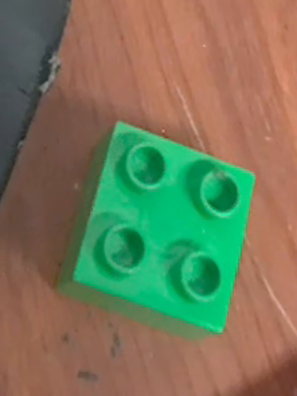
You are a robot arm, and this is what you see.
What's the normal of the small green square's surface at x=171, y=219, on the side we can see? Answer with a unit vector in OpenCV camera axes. [0.26, -0.20, -0.94]
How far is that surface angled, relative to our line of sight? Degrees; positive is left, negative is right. -17
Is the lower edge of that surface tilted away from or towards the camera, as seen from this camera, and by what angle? Towards by 11°.
